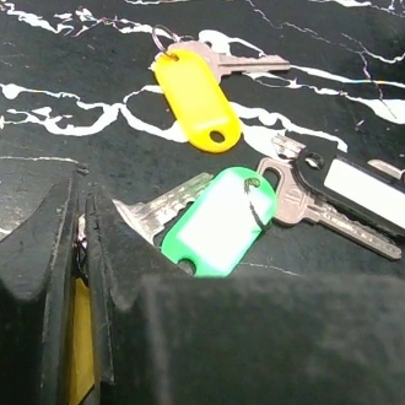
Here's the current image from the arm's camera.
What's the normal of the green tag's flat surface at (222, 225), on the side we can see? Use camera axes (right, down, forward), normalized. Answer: (0.23, -0.39, -0.89)
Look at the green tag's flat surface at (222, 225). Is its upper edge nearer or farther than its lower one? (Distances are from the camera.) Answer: farther
